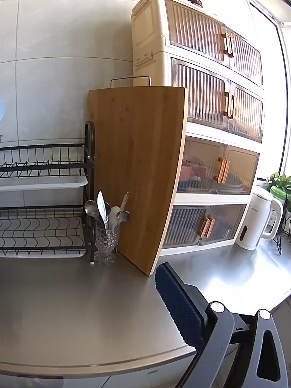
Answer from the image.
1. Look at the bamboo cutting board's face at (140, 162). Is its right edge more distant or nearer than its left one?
Nearer.
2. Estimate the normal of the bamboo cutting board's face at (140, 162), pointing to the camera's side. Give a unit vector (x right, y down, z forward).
(-0.65, 0.18, -0.74)
